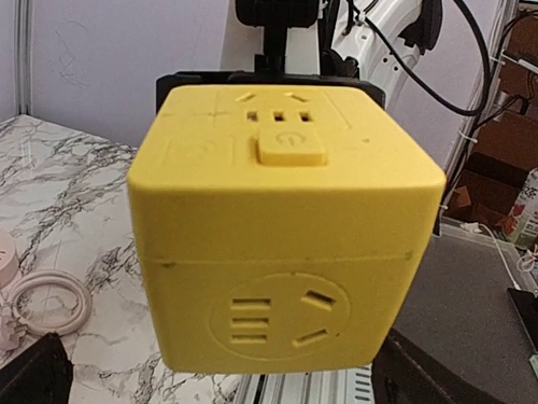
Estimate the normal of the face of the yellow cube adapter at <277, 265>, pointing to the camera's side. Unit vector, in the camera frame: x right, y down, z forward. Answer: [0.08, 0.55, -0.83]
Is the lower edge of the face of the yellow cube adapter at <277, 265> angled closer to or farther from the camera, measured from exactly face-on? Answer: Farther from the camera.
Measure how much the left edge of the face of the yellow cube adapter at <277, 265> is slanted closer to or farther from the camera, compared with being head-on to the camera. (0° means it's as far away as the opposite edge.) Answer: 7° closer to the camera.
